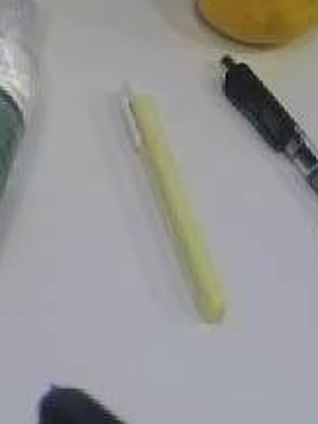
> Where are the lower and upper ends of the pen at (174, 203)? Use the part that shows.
(220, 321) and (131, 88)
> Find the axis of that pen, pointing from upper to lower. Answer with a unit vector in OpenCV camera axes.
(0.27, 0.79, -0.55)
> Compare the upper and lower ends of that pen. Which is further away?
Upper.
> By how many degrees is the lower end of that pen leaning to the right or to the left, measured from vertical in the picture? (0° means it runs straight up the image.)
21° right.
